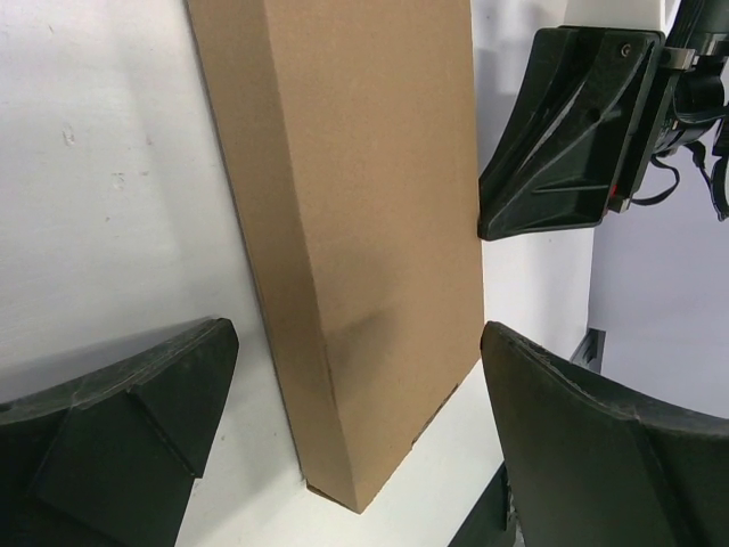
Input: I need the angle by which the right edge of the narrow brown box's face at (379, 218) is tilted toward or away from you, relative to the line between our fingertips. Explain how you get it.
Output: Normal (right, down, forward): [0.80, 0.11, -0.59]
Line between the fingertips: [1.00, 0.01, -0.02]
Result: 55° away from me.
